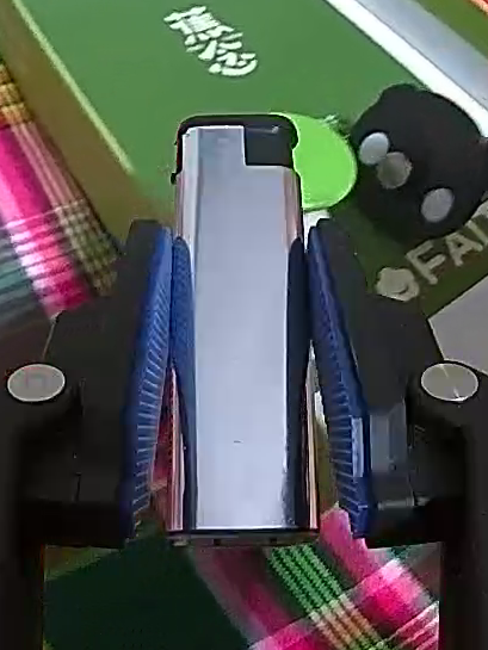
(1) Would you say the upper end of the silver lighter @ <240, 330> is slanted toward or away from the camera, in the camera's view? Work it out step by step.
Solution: Ends: upper <240, 116>; lower <239, 542>
Axis, lower to upper (right, down, forward): x=0.00, y=-0.90, z=0.44
Result: away from the camera
